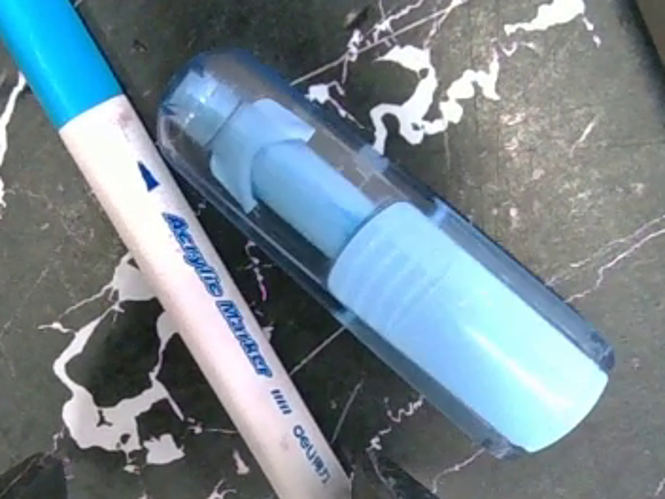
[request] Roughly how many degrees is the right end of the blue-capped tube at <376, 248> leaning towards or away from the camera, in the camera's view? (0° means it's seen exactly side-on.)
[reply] away by 4°
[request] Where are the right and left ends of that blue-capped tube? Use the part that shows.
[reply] <579, 421> and <175, 78>
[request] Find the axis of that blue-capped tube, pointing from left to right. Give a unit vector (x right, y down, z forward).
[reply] [0.76, 0.64, 0.02]
